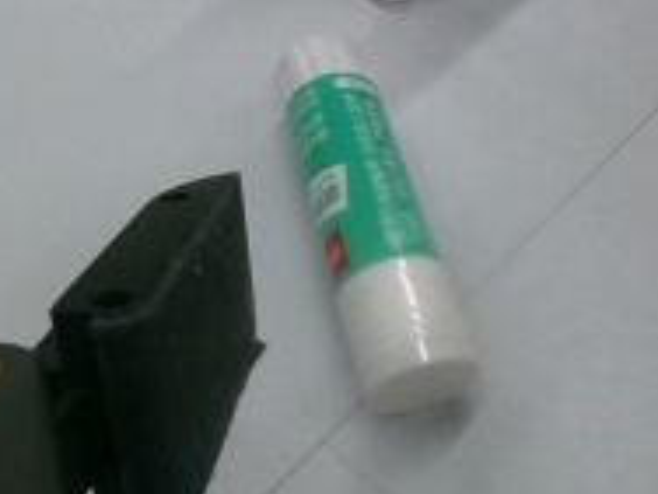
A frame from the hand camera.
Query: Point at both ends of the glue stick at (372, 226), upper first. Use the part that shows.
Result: (317, 36) and (425, 406)
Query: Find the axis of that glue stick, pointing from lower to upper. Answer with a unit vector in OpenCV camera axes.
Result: (-0.21, -0.82, 0.54)
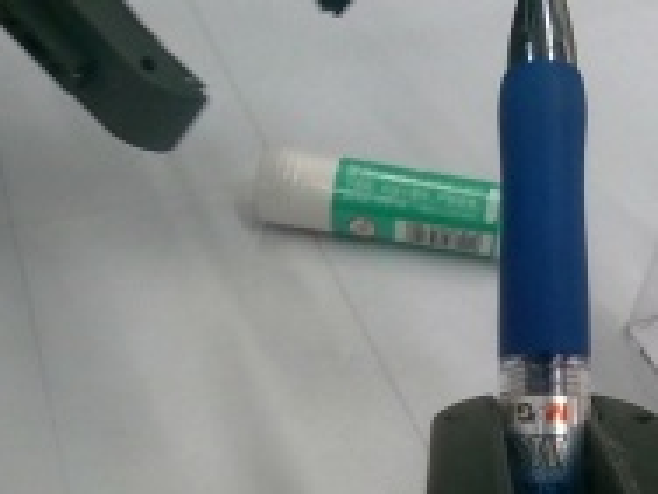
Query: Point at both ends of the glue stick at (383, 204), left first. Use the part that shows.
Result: (258, 184) and (502, 222)
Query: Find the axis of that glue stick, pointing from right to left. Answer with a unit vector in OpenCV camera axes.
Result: (-0.97, -0.13, 0.18)
